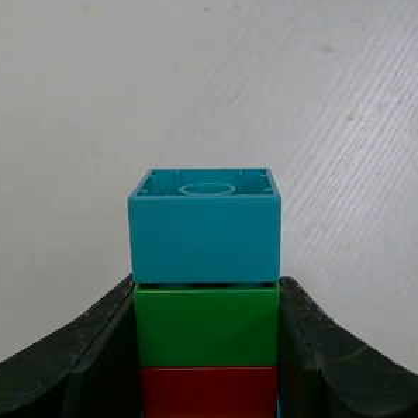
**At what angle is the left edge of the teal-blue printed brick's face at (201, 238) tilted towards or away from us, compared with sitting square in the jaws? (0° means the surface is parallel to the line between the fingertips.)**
0 degrees

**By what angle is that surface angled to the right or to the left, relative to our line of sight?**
3 degrees to the left

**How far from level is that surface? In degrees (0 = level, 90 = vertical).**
24 degrees

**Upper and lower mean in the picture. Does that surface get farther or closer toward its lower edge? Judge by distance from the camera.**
Farther

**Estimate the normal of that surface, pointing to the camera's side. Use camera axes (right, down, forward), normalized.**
[-0.04, 0.21, -0.98]

